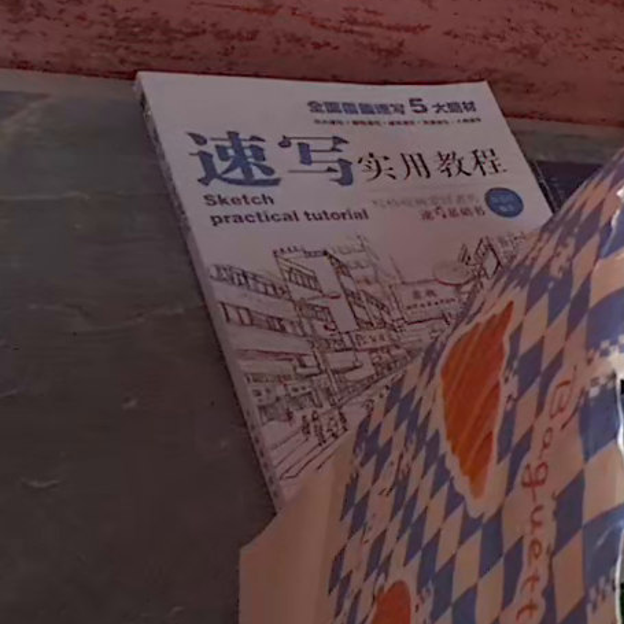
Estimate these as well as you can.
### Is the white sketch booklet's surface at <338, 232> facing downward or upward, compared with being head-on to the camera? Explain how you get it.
Normal (right, down, forward): x=0.20, y=-0.60, z=-0.77
Result: Upward

